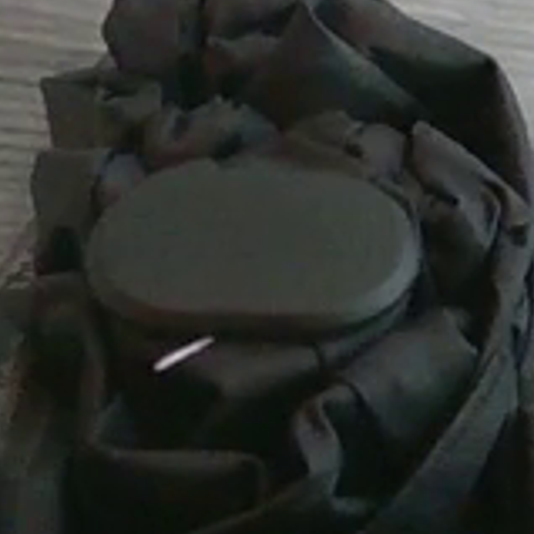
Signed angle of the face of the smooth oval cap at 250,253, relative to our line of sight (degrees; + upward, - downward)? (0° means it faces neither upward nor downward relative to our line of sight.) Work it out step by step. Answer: Normal (right, down, forward): x=-0.09, y=-0.59, z=-0.80
Result: 37
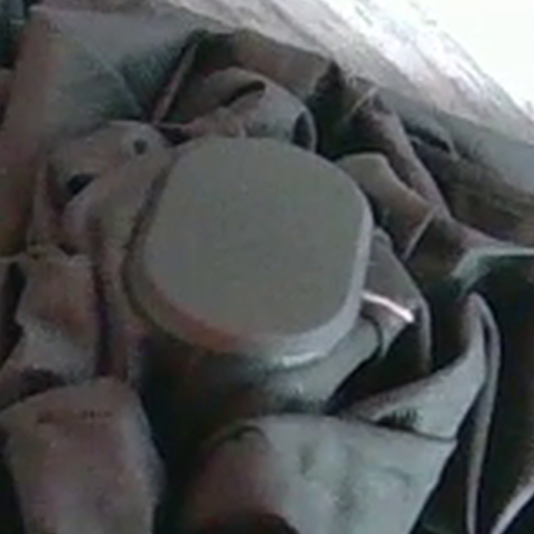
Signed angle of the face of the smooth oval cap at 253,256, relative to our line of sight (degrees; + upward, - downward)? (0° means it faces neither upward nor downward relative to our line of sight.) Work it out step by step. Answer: Normal (right, down, forward): x=0.10, y=-0.56, z=-0.82
Result: 35
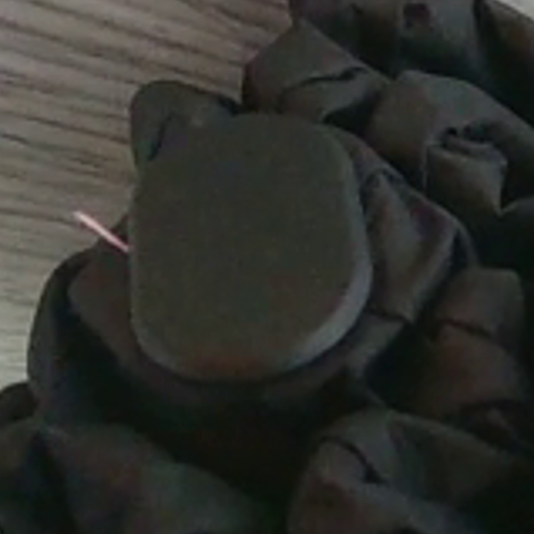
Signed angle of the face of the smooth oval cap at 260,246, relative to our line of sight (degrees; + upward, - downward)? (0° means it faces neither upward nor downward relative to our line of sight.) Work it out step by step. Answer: Normal (right, down, forward): x=-0.12, y=-0.56, z=-0.82
Result: 35
